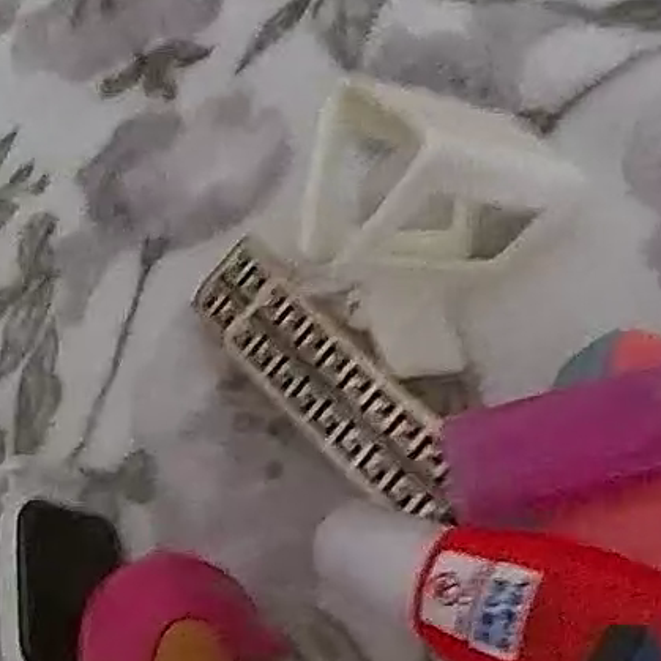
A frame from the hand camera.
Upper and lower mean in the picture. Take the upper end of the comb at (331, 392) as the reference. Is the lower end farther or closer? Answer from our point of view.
Closer
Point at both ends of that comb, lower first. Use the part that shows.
(452, 516) and (217, 262)
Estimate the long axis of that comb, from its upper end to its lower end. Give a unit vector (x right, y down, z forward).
(0.60, 0.59, -0.54)
